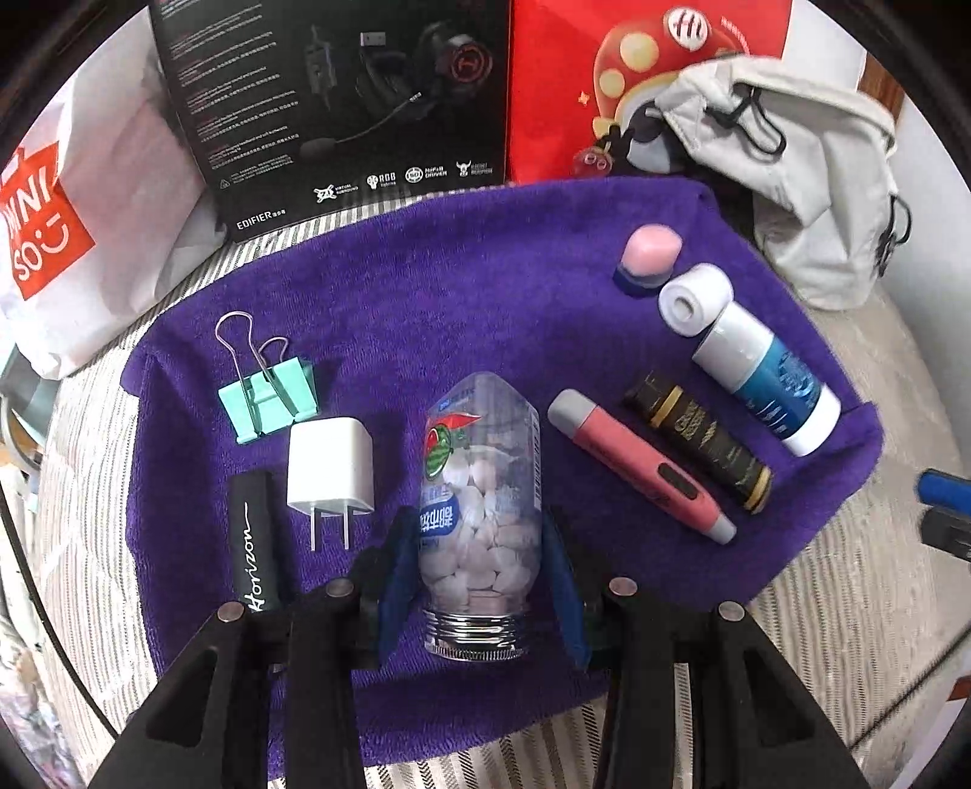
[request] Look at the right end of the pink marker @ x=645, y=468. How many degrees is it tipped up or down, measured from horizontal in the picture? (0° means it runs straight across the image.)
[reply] Down by 37°.
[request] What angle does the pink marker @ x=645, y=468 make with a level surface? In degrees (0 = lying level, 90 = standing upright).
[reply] 0°.
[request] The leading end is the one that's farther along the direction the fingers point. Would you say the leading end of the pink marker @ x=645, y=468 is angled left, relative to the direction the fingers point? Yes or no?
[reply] Yes.
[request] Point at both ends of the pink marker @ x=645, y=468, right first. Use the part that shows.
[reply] x=732, y=538 and x=553, y=401
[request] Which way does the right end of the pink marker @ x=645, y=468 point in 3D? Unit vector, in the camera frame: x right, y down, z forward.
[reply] [0.77, 0.56, -0.29]
